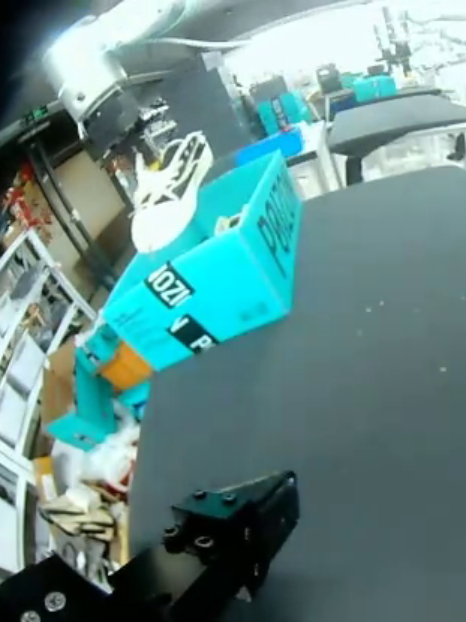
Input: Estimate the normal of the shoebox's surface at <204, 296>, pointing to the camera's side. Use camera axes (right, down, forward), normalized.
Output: (-0.13, 0.66, -0.74)
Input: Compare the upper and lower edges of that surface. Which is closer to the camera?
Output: the upper edge
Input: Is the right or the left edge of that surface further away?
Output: the left edge
